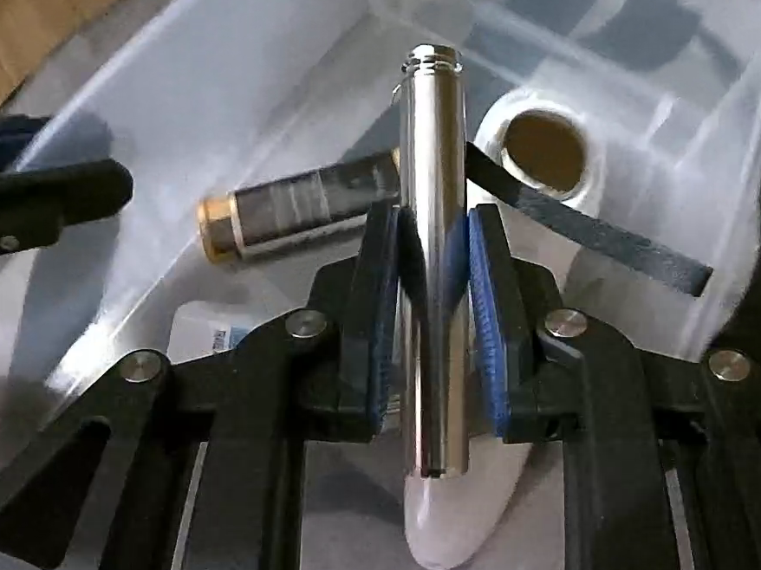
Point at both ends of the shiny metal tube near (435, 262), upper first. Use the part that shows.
(433, 44) and (436, 476)

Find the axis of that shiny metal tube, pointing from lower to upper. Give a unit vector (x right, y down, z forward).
(0.02, -1.00, 0.08)

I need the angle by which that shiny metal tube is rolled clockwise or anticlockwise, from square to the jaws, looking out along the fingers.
0 degrees

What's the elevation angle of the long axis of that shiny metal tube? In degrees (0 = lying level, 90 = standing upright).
10 degrees

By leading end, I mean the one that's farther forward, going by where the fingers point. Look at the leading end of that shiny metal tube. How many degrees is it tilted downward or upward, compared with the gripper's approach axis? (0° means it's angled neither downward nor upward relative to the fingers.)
50 degrees up

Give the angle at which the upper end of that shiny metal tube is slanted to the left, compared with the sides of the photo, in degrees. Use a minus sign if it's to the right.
0

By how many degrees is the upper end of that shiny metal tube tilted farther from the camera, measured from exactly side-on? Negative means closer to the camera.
8

